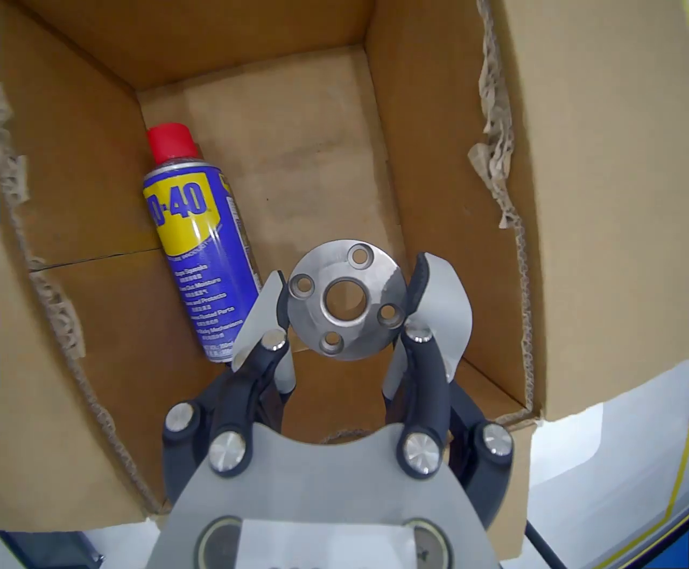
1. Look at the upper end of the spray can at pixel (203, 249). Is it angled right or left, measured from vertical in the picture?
Left
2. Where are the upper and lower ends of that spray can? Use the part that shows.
(173, 123) and (233, 359)
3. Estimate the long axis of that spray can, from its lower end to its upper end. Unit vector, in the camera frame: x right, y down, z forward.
x=-0.17, y=-0.96, z=-0.21
